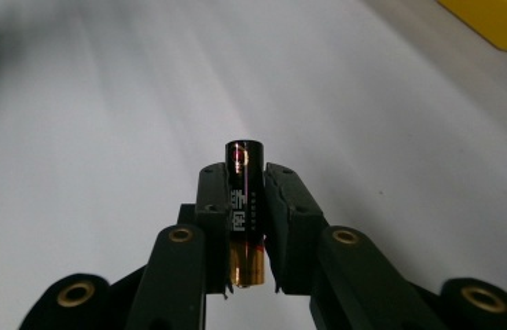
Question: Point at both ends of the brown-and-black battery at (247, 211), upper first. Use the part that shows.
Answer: (245, 140) and (249, 286)

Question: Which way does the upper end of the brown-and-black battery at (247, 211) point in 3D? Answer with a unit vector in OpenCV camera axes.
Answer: [-0.04, -0.96, 0.27]

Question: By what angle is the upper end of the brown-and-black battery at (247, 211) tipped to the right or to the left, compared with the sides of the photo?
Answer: 2 deg to the left

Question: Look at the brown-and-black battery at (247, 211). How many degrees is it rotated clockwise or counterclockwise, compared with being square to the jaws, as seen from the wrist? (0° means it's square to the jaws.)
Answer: 1 deg counterclockwise

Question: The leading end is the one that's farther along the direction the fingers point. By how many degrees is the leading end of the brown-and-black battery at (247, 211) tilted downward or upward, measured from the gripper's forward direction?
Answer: 57 deg upward

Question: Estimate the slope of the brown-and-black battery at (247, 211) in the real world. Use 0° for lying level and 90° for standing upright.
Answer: 7 deg

